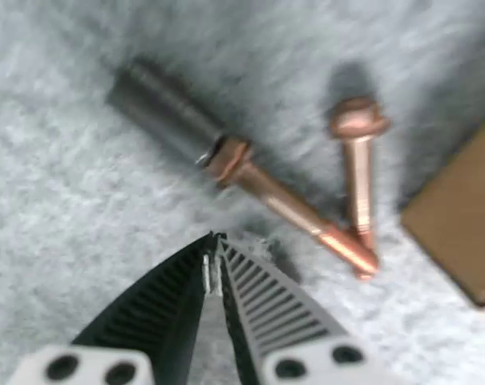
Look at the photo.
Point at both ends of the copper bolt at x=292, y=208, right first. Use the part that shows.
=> x=377, y=270 and x=215, y=152
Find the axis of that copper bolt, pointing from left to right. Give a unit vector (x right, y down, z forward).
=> [0.78, 0.55, 0.30]
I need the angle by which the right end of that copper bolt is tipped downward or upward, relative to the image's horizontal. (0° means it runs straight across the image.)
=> 36° down
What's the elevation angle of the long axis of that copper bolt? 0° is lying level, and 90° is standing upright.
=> 1°
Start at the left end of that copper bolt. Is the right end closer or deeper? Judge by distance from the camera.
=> Deeper
